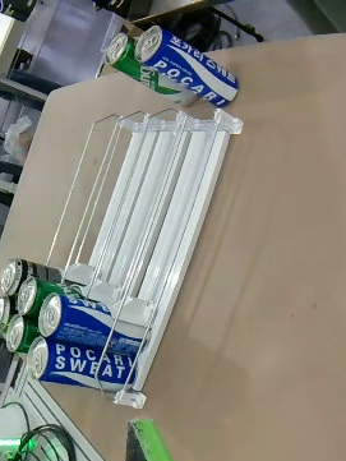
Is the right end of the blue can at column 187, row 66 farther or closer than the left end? farther
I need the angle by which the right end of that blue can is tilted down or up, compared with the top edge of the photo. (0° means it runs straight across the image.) down by 32 deg
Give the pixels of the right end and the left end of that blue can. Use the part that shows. column 234, row 97 and column 139, row 38
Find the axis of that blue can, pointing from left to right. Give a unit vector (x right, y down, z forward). [0.74, 0.30, 0.61]
